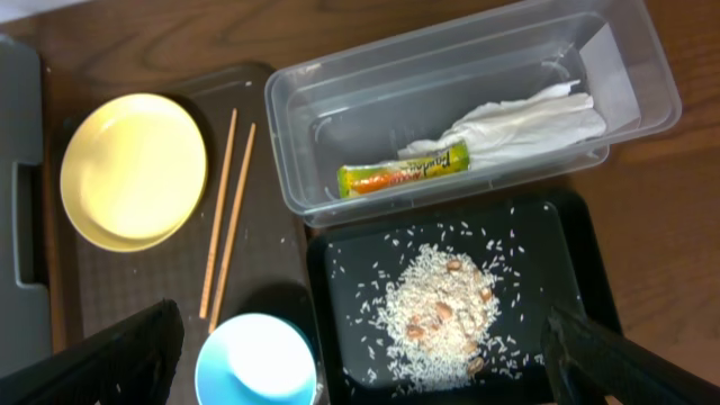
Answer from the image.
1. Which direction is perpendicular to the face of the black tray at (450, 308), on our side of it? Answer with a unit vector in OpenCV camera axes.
x=-0.13, y=-0.15, z=-0.98
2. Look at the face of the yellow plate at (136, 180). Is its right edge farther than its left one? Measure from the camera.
no
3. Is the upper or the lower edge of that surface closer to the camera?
lower
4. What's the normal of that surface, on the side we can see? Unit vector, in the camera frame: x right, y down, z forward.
x=-0.12, y=-0.12, z=-0.99
